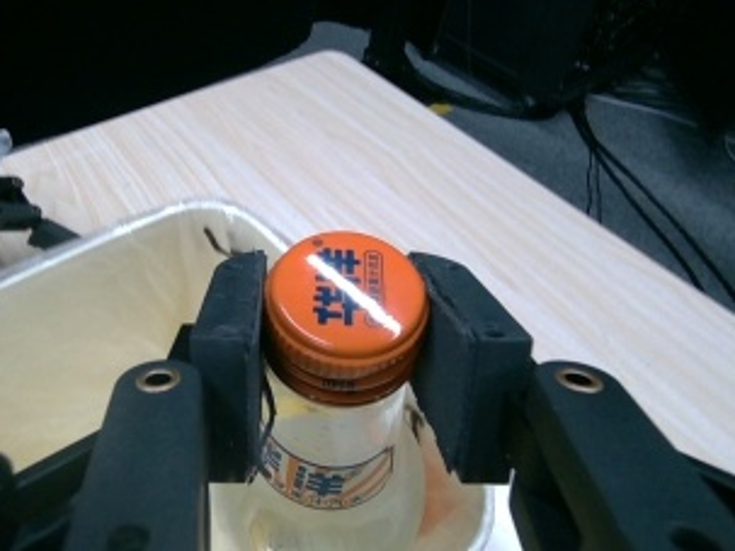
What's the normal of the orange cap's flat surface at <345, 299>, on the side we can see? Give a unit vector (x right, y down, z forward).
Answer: (0.13, -0.67, -0.73)
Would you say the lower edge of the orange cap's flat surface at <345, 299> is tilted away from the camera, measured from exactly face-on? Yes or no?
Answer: no
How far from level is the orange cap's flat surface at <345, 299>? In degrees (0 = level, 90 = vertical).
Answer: 4 deg
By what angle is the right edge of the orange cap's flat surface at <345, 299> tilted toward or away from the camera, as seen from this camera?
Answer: 7 deg away from the camera
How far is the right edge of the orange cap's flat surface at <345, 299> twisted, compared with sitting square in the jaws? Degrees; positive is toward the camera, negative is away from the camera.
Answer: -1
